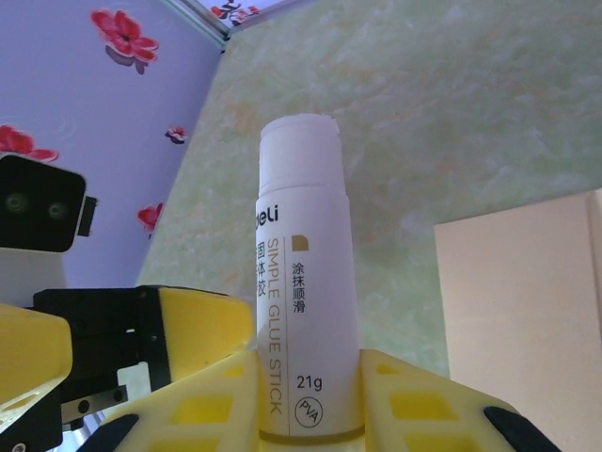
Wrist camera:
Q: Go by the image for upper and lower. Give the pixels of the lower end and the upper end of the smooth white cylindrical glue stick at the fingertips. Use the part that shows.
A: x=307, y=441 and x=299, y=114
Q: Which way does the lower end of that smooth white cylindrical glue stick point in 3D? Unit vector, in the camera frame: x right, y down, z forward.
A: x=0.02, y=0.95, z=-0.30
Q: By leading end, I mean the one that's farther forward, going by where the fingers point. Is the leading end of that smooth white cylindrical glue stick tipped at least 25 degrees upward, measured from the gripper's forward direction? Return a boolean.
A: True
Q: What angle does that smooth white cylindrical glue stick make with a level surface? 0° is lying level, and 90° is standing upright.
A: 5 degrees
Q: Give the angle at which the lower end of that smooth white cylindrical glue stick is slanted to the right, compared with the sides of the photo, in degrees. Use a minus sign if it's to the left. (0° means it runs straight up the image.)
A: 1
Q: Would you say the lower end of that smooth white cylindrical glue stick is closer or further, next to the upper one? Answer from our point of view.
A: Closer
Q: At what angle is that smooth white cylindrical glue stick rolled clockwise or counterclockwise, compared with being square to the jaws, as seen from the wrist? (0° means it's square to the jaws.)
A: 0 degrees
